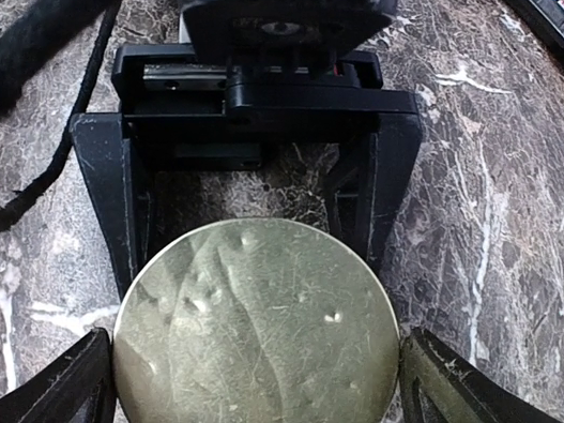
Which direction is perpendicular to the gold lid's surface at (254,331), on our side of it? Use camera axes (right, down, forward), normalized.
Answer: x=0.12, y=-0.35, z=-0.93
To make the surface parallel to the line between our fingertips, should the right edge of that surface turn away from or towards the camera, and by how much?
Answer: turn it towards the camera by 4°
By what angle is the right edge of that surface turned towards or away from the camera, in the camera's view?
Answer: away by 3°
